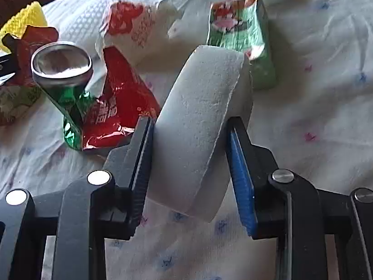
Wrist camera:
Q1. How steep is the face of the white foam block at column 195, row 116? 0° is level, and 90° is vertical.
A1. 14 degrees

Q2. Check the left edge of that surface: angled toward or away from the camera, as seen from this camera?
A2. away

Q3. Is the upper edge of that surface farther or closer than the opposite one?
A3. farther

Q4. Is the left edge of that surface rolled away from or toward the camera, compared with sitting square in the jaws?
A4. away

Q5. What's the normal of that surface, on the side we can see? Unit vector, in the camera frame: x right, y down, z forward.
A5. x=-0.26, y=-0.31, z=-0.91

